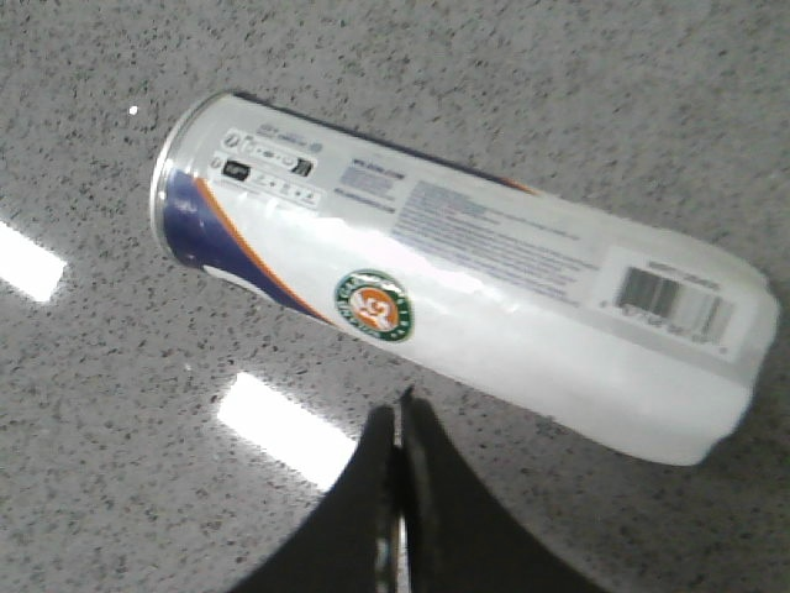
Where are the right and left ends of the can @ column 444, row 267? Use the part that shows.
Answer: column 753, row 393 and column 160, row 151
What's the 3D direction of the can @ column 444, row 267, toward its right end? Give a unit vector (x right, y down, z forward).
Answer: x=0.90, y=0.38, z=-0.19
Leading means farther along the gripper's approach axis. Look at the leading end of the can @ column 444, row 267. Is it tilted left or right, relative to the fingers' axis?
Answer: left
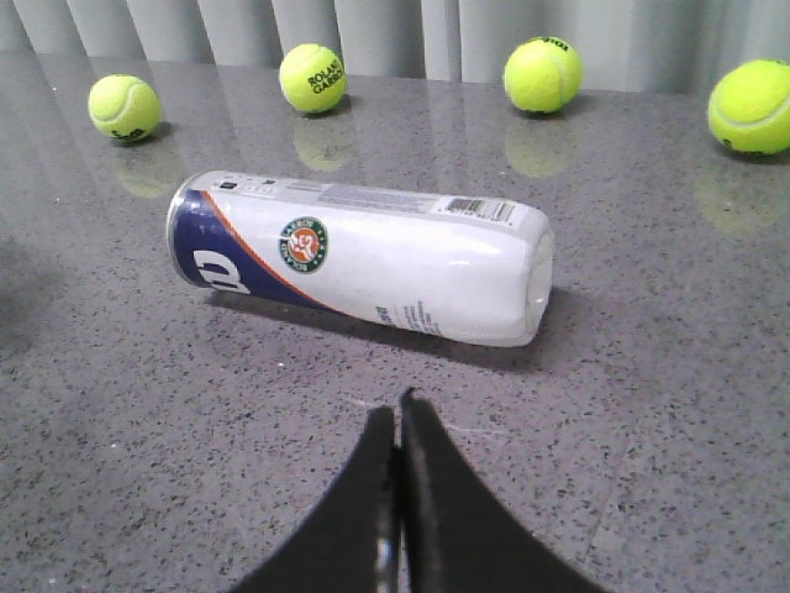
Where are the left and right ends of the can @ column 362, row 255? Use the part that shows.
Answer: column 166, row 221 and column 550, row 287
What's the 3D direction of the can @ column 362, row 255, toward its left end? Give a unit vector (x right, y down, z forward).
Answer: x=-0.92, y=-0.18, z=0.36
